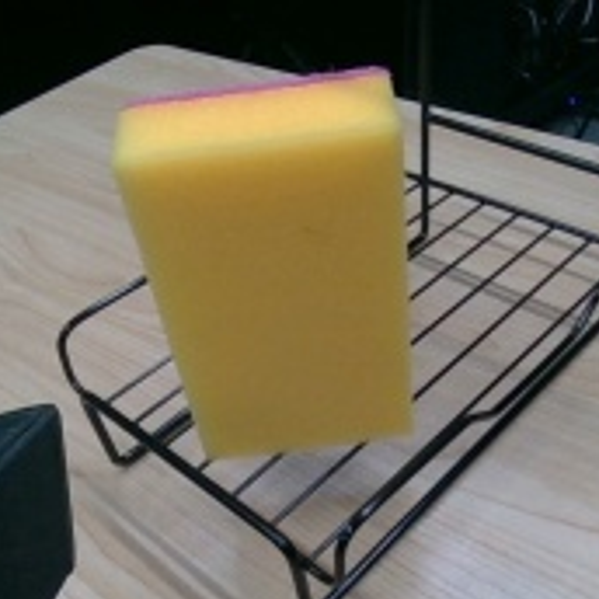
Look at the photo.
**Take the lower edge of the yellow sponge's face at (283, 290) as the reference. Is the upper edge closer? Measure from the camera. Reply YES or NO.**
YES

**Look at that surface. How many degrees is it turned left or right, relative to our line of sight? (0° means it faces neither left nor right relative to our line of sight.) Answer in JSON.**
{"direction": "right", "degrees": 2}

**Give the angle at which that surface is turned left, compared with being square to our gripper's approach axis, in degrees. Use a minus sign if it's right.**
-5

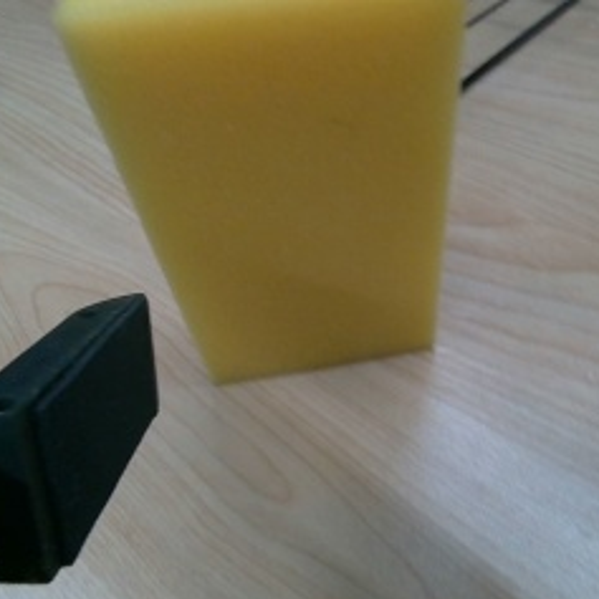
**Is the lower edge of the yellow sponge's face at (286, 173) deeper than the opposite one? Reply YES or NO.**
YES

